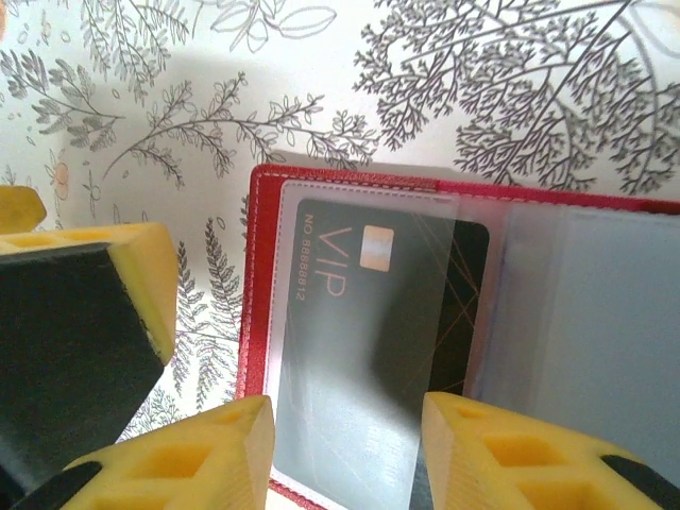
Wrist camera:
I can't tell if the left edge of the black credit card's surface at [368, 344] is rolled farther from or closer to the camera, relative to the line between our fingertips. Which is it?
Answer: farther
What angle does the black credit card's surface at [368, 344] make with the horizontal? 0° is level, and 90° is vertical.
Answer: 1°
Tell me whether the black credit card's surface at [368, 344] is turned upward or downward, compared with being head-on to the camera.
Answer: down
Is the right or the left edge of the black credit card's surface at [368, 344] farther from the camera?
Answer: left
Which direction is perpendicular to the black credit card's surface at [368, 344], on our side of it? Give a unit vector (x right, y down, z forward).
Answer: (-0.49, 0.09, -0.87)
